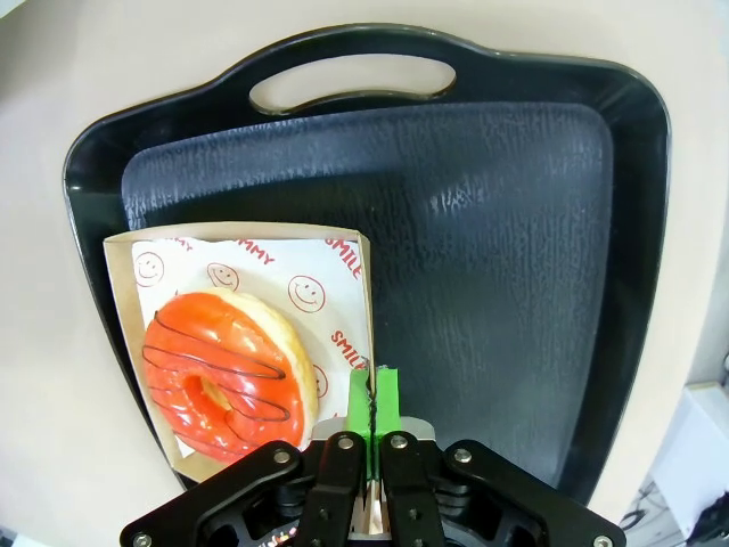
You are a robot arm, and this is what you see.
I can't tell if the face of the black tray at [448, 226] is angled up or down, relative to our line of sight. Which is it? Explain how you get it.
Normal (right, down, forward): x=-0.02, y=0.39, z=-0.92
Result: down
